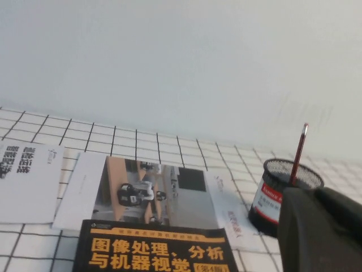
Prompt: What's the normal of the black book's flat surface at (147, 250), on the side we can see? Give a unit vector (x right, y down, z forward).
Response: (0.18, -0.88, -0.44)

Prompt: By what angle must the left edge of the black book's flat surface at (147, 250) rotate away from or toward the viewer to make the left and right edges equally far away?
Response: Turn it 10 deg away from the viewer

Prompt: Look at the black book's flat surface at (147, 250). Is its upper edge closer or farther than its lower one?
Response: Farther

